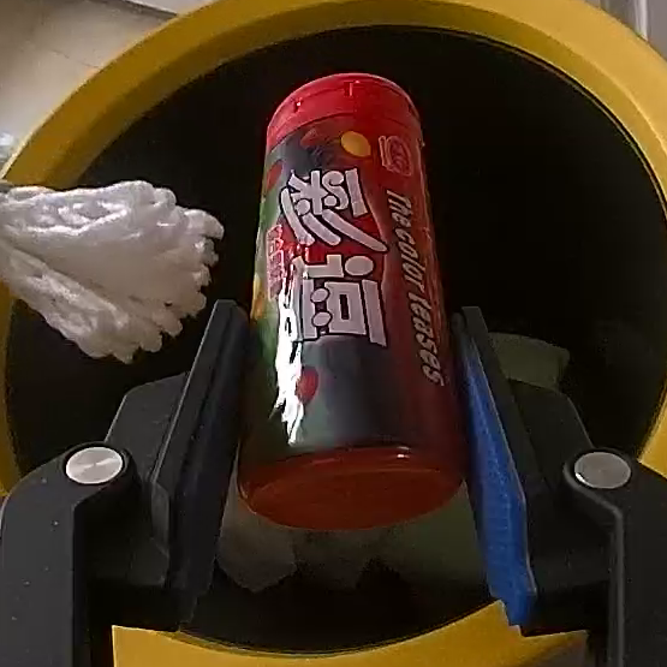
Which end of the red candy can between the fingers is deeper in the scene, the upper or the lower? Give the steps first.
Ends: lower (349, 529); upper (347, 73)
Axis, upper to lower (right, down, forward): [-0.01, 0.84, -0.54]
Result: The upper end

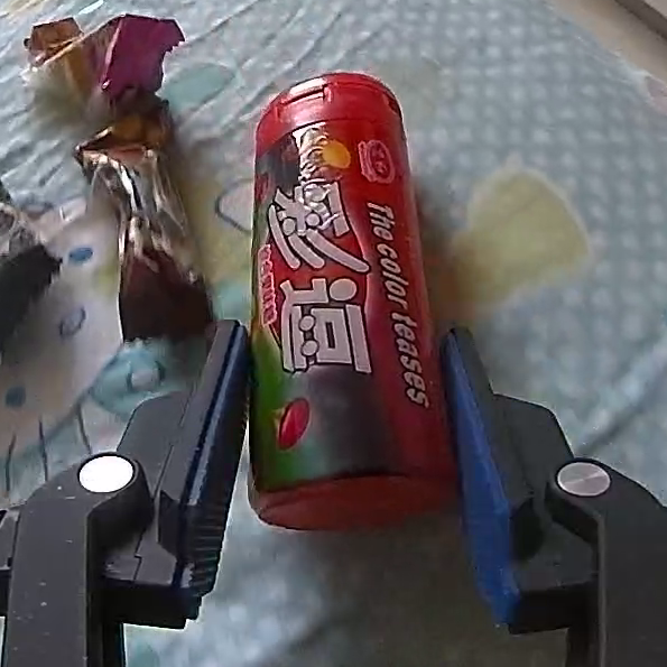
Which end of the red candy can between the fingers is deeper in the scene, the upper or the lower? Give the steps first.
Ends: lower (358, 527); upper (326, 74)
Axis, upper to lower (right, down, forward): [0.05, 0.89, -0.46]
Result: The upper end

